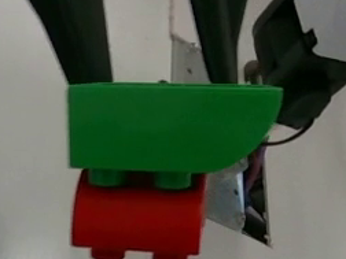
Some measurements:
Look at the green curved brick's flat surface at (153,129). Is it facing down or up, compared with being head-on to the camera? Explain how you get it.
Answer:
Normal (right, down, forward): [-0.08, 0.19, -0.98]
Result: down
